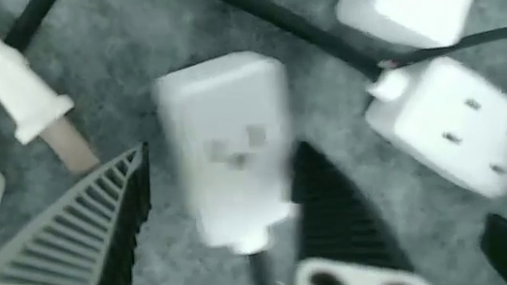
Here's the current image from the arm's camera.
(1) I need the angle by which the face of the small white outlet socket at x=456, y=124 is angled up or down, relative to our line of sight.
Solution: 13° down
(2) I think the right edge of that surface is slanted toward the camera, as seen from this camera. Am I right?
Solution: no
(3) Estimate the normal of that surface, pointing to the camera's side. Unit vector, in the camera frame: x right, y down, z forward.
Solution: [0.25, 0.23, -0.94]
